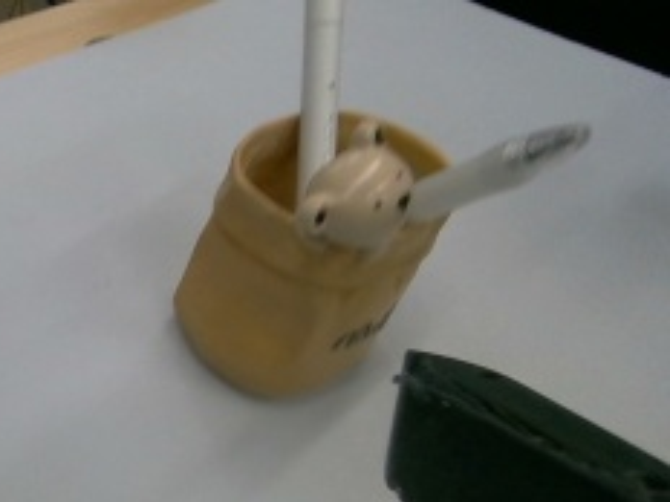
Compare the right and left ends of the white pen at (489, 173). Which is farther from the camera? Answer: Left.
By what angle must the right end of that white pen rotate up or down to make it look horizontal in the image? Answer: Turn it down by 23°.
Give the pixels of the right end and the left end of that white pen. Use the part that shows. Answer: (588, 130) and (404, 209)
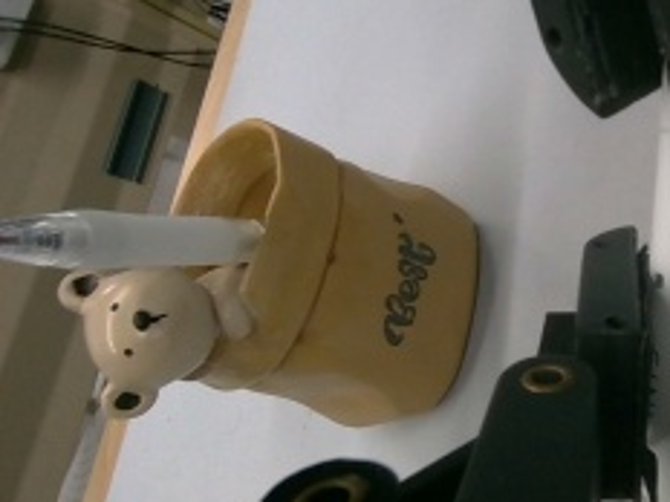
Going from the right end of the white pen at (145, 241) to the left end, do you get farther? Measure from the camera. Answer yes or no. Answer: No.
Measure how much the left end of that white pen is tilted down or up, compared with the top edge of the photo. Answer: Up by 1°.
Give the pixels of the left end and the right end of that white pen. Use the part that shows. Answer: (1, 238) and (261, 243)
